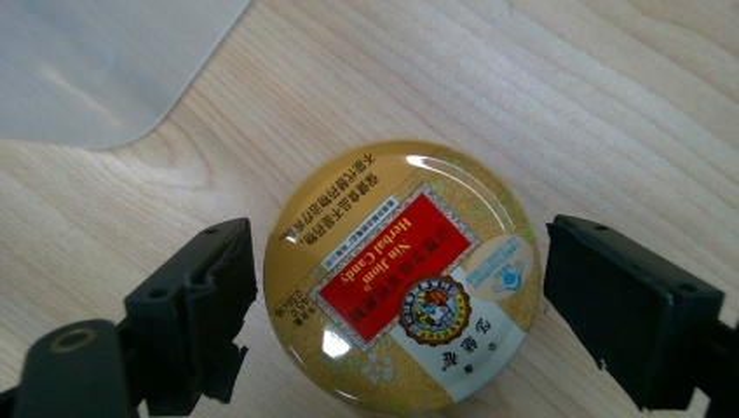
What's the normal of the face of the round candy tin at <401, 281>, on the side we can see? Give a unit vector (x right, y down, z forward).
(-0.01, 0.04, -1.00)

